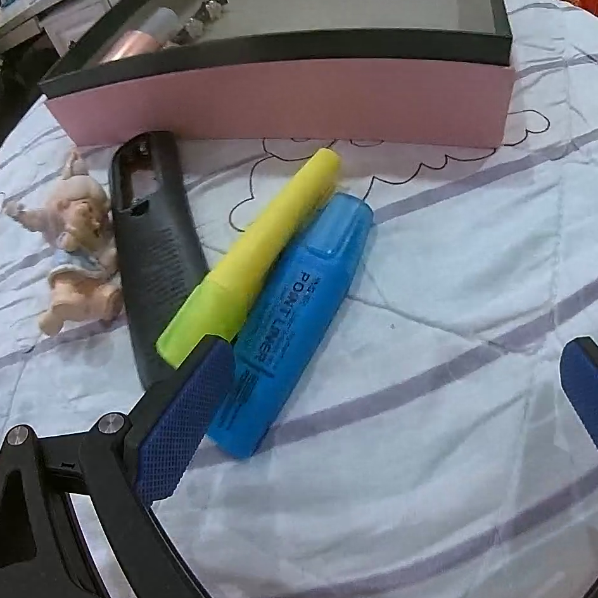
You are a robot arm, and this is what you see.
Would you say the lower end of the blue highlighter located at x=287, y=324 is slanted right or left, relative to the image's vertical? Left
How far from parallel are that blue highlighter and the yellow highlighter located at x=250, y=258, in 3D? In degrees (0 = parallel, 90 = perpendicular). 11 degrees
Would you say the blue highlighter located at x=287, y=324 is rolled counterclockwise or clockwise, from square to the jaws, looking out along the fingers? Clockwise
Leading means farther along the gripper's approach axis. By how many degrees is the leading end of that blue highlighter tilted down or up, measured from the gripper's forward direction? Up by 46 degrees
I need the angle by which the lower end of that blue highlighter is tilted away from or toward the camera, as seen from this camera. Toward by 9 degrees
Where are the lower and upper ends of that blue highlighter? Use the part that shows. x=228, y=453 and x=353, y=195
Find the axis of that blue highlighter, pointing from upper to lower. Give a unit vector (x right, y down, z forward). x=-0.44, y=0.87, z=-0.20
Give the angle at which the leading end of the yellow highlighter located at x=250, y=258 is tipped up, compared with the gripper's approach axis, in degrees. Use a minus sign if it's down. 36
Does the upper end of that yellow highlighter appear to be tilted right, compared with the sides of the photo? Yep
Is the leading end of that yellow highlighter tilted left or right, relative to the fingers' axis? Right
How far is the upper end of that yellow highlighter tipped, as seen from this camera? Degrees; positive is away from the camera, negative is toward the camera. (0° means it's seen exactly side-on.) 22
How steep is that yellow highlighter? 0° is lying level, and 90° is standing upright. 7 degrees
